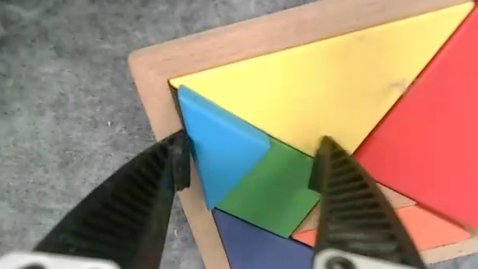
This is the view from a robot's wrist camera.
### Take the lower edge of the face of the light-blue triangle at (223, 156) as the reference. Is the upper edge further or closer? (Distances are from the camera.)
closer

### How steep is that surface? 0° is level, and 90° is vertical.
7 degrees

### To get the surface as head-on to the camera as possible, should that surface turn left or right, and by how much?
turn it left by 3 degrees

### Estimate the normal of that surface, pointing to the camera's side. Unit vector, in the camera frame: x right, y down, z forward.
x=0.07, y=0.60, z=-0.80

